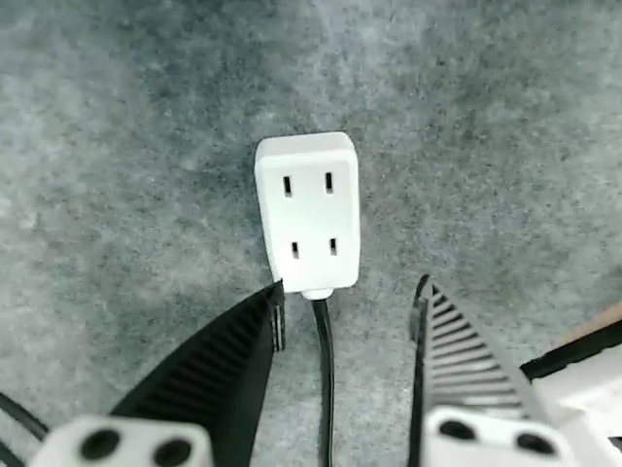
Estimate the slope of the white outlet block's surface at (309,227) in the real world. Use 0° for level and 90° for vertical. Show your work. Normal (right, down, forward): [0.03, 0.48, -0.88]
Up: [0.02, 0.47, -0.88]
Result: 1 degree
